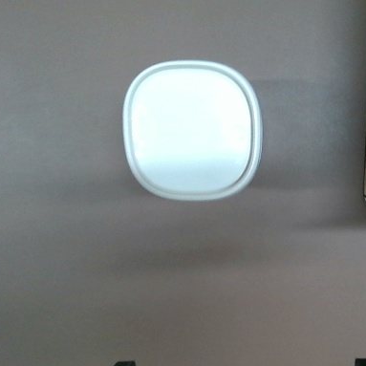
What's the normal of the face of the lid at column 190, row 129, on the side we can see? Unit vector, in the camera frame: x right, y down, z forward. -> (-0.23, 0.13, -0.97)
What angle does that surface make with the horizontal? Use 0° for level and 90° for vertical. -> 1 degree
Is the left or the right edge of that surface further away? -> the left edge
